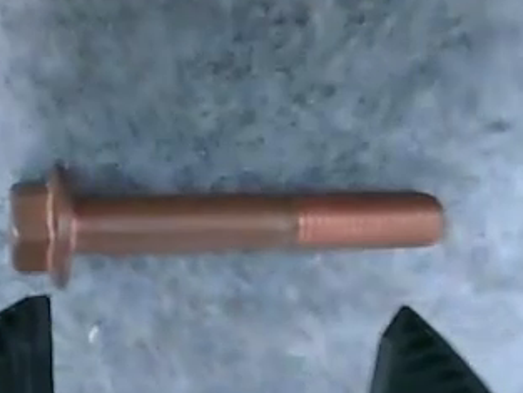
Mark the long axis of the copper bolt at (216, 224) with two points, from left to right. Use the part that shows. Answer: (11, 230) and (443, 218)
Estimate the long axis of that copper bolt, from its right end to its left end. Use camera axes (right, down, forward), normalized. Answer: (-0.96, 0.03, -0.28)
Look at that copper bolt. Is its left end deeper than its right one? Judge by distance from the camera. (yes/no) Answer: no
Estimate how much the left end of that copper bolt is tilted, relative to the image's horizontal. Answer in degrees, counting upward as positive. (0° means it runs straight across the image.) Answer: -2
